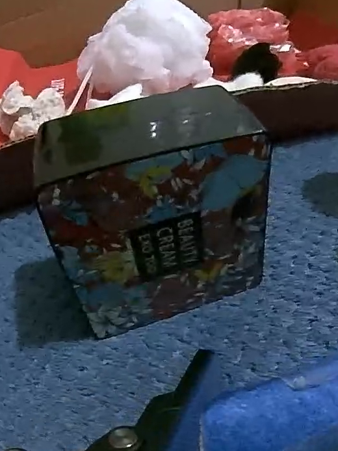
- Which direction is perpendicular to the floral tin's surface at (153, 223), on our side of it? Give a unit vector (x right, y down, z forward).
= x=0.26, y=0.59, z=-0.76
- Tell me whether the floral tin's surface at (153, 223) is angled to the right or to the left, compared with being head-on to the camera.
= to the right
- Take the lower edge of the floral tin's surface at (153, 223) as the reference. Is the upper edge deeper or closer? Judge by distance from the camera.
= closer
